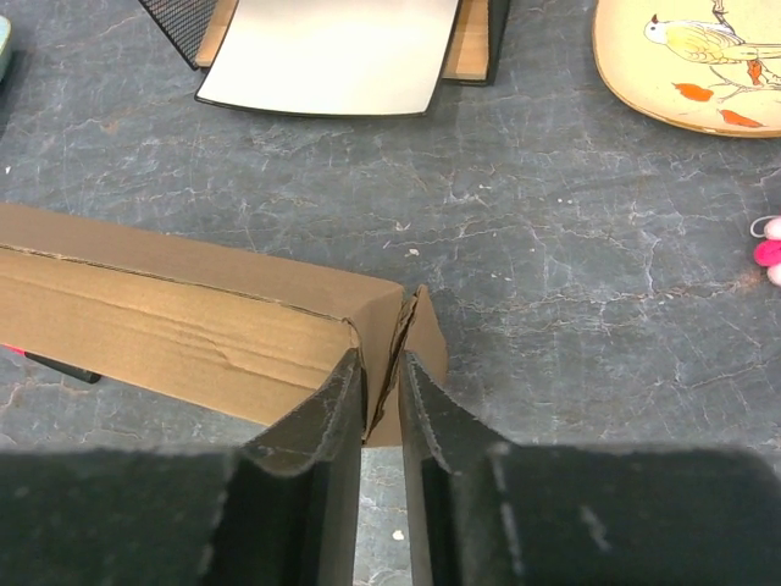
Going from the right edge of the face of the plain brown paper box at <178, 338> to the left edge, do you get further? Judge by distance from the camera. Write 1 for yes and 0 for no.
1

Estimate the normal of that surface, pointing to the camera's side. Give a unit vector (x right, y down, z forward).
[-0.25, -0.03, -0.97]

